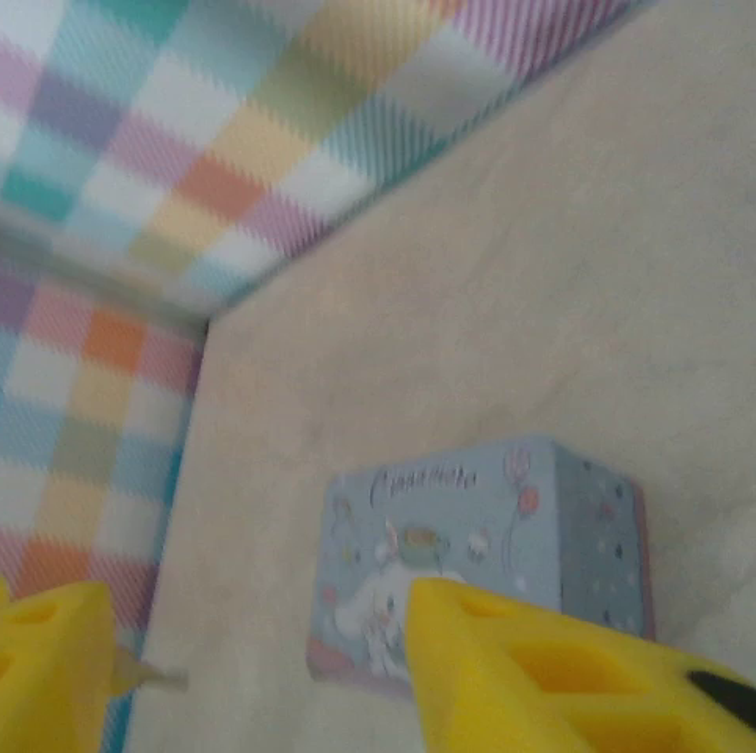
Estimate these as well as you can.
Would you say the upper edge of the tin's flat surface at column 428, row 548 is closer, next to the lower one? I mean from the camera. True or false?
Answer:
false
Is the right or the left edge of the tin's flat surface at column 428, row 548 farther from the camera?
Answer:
left
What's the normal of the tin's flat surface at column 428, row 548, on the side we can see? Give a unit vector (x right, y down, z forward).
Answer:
(-0.74, -0.32, -0.59)
